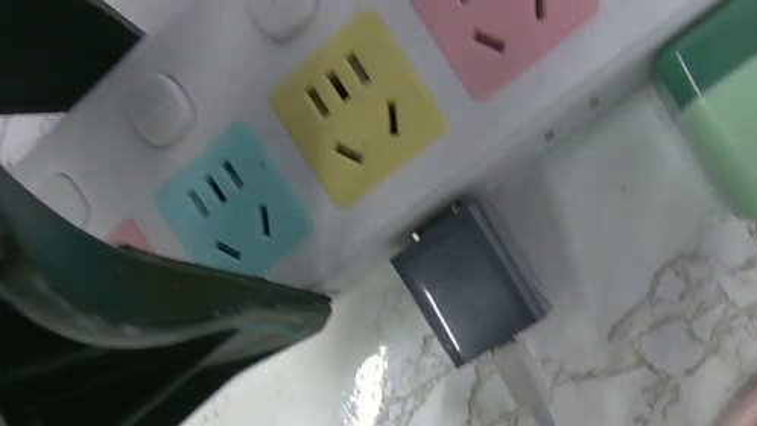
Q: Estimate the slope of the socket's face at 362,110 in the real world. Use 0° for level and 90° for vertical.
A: 1 deg
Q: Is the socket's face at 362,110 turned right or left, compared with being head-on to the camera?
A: left
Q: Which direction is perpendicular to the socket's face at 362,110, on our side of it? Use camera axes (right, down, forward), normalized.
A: x=-0.33, y=-0.07, z=-0.94
